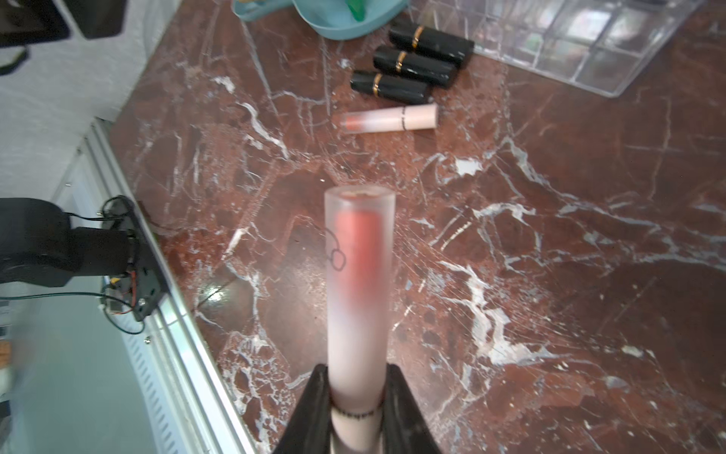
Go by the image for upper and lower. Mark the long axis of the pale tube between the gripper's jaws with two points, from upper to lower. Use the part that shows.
(359, 185) and (357, 452)
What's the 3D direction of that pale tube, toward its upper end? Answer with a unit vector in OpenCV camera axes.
x=0.01, y=-0.97, z=-0.23
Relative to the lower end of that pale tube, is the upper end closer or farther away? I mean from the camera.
closer
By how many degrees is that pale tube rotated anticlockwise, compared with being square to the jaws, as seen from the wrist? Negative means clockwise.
0
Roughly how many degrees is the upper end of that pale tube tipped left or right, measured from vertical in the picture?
0°
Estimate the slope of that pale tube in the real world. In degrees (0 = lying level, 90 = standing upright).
20°
